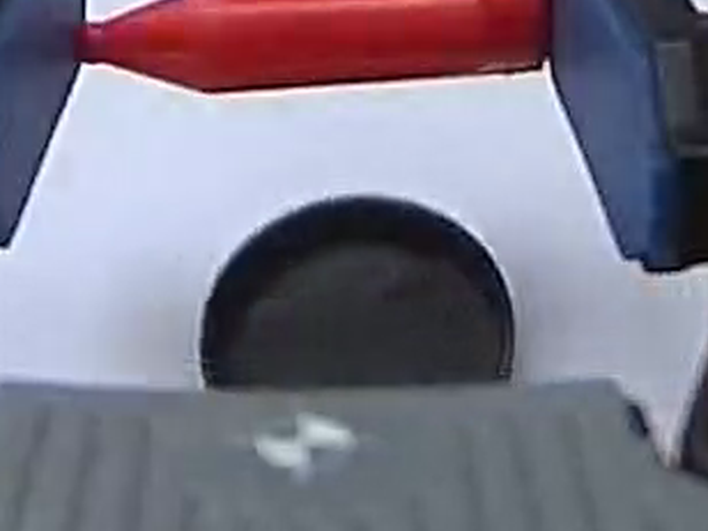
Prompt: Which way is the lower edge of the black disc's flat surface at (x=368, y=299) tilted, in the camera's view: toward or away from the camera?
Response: Toward

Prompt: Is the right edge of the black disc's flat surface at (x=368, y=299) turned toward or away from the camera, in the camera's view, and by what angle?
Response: Toward by 9°

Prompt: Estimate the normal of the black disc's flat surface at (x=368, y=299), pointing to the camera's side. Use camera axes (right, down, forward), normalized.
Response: x=-0.15, y=-0.32, z=-0.93

